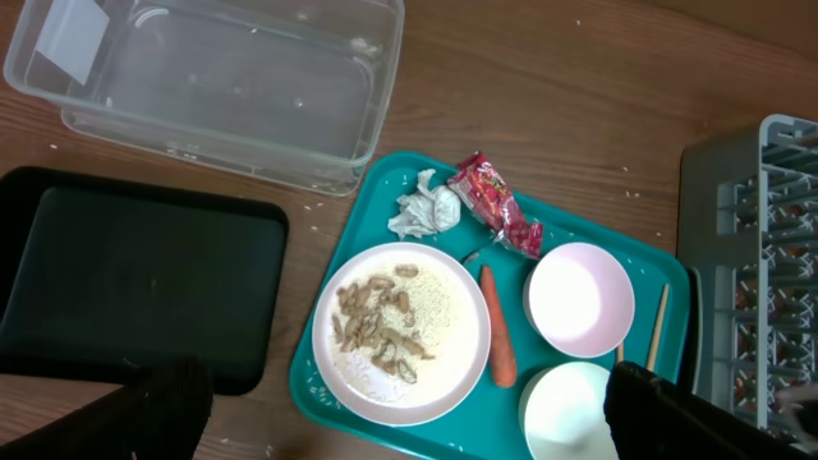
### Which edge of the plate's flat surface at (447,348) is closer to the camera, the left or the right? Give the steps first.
Normal (right, down, forward): x=0.12, y=-0.14, z=-0.98
Result: The left edge.

